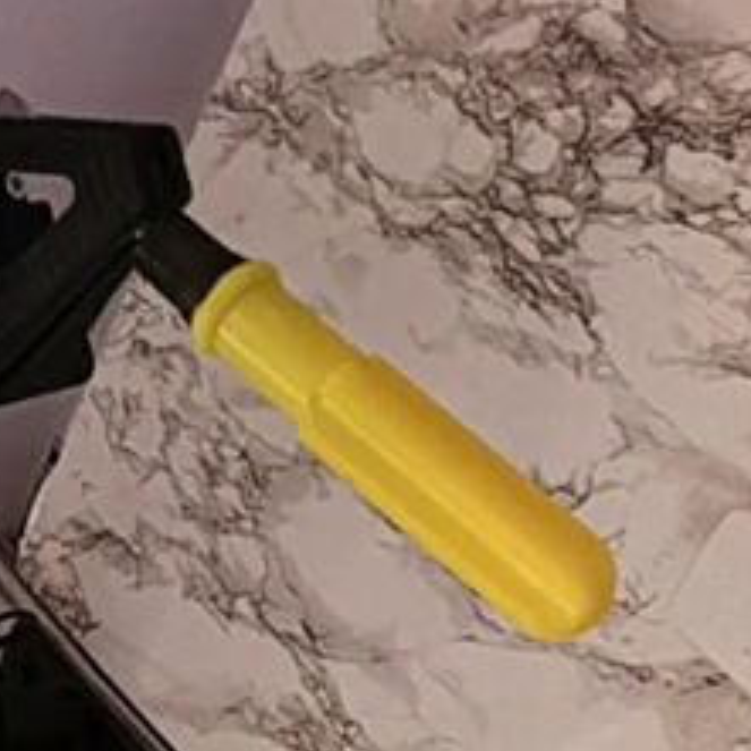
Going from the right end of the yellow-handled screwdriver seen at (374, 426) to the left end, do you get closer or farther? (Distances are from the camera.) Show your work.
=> Ends: left (150, 229); right (600, 619)
Axis, right to left (right, down, forward): x=-0.74, y=-0.63, z=0.25
Result: Farther
